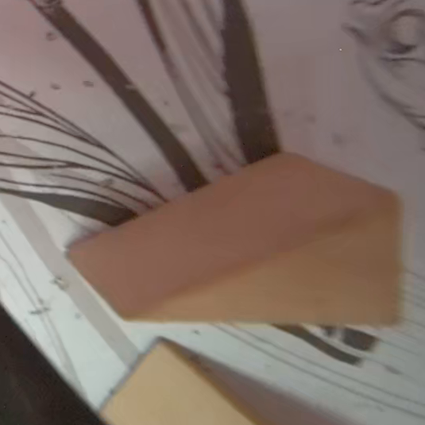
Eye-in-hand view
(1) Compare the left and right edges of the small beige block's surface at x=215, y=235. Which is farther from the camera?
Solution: Left.
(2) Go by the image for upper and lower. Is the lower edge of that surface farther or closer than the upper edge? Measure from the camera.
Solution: Closer.
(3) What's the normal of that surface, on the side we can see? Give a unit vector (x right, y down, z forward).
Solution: (-0.24, -0.79, -0.56)
